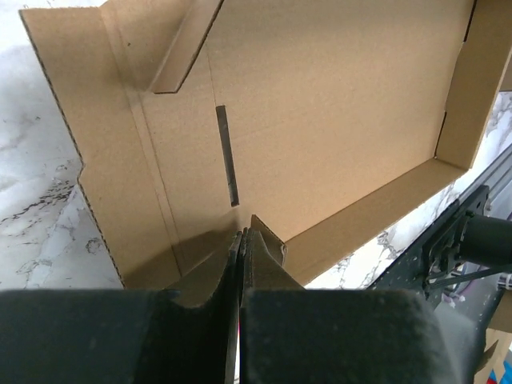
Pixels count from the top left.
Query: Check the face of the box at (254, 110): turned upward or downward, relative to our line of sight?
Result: downward
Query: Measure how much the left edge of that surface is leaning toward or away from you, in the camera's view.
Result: 36° toward me
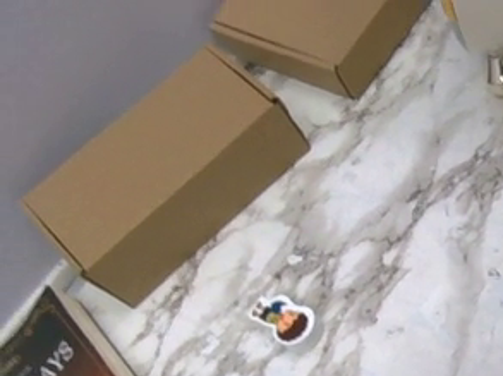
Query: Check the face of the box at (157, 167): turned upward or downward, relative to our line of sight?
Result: upward
